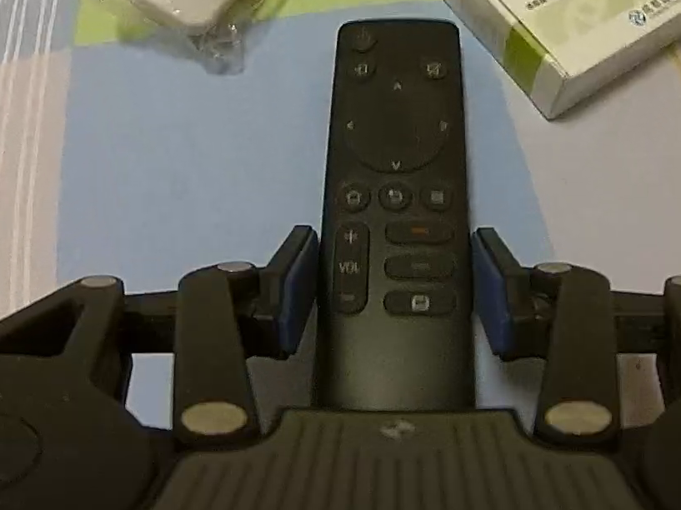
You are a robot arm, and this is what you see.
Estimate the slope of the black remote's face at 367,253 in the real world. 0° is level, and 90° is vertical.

4°

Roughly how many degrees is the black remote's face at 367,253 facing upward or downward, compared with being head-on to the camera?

Up by 20°

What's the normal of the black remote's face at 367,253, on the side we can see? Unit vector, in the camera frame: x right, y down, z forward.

x=-0.08, y=-0.34, z=-0.94

